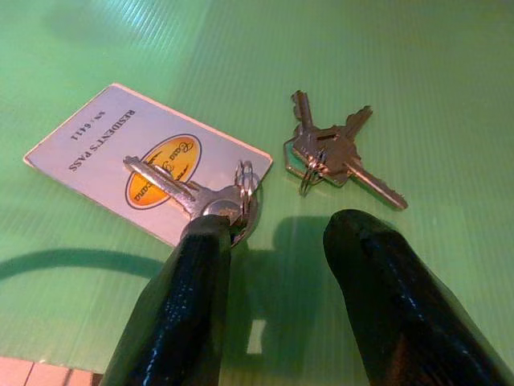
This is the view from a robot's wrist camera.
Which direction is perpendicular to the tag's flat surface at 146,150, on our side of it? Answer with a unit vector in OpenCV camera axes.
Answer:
(0.08, -0.54, -0.84)
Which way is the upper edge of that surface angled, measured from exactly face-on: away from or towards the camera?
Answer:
away from the camera
